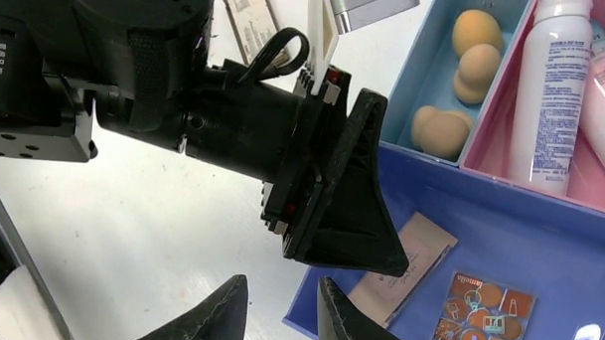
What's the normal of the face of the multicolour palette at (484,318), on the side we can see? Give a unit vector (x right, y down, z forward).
x=-0.32, y=-0.34, z=-0.88
